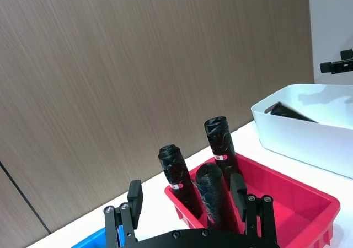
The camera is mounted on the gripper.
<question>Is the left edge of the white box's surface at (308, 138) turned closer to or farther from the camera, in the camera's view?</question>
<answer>Farther from the camera</answer>
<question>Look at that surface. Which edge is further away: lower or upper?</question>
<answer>The lower edge</answer>
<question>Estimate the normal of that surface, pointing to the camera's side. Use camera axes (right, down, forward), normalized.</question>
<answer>[-0.79, 0.52, -0.32]</answer>
